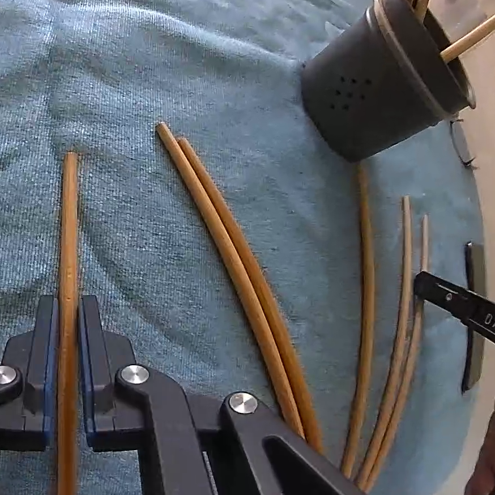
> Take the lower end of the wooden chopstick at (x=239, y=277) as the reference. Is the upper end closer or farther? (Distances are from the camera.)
closer
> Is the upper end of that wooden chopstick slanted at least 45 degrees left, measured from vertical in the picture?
no
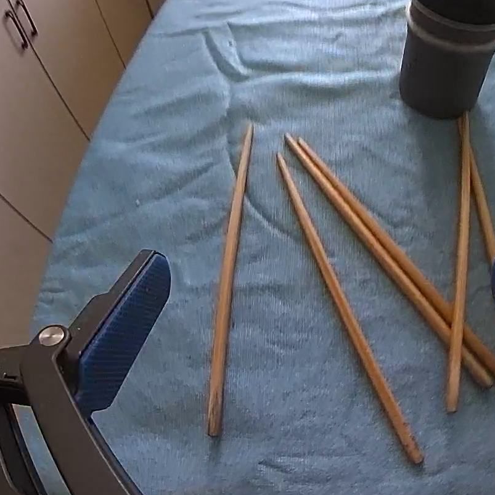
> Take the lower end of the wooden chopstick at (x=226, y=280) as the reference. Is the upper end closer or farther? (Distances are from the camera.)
farther
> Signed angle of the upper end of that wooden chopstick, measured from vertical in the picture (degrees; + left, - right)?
-7
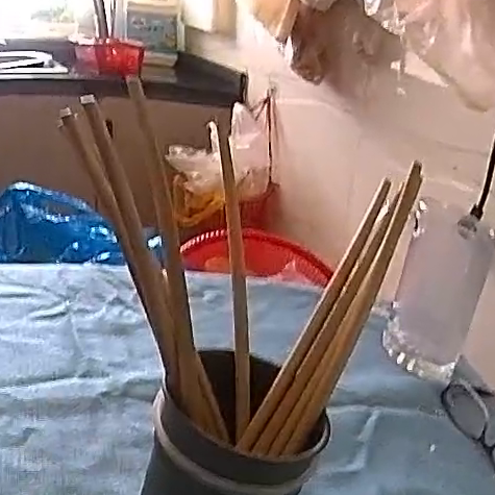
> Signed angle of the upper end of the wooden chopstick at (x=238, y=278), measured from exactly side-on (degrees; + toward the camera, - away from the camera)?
-7
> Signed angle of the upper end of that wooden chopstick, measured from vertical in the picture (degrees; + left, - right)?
4
